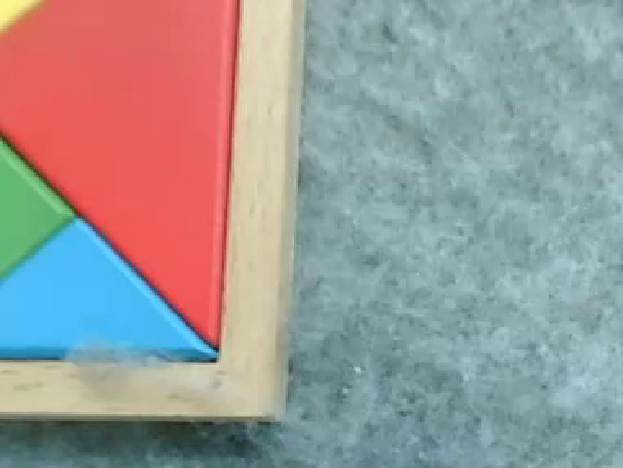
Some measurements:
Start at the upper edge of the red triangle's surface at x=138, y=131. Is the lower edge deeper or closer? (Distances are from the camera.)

closer

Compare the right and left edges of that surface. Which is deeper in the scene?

left

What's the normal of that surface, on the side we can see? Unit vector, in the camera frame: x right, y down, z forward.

[-0.17, -0.33, -0.93]

